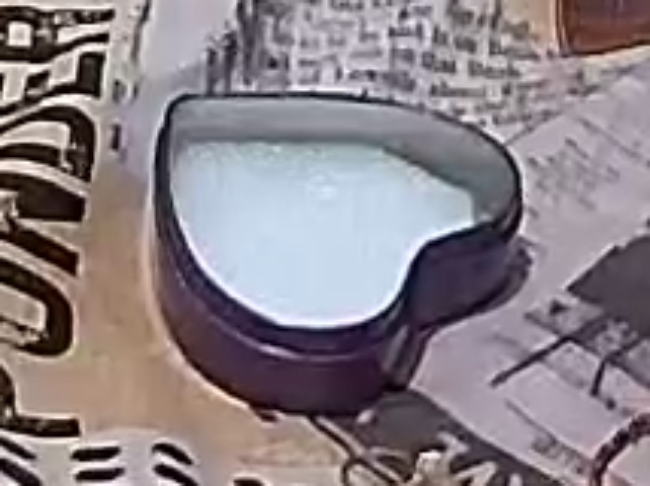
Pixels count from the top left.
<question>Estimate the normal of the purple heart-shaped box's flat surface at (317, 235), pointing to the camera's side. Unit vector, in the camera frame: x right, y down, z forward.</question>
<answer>x=0.03, y=-0.77, z=-0.64</answer>
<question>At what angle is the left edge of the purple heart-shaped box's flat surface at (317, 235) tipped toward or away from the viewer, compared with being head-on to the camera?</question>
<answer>toward by 3°</answer>
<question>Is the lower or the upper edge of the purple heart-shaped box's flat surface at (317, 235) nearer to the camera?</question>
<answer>lower</answer>
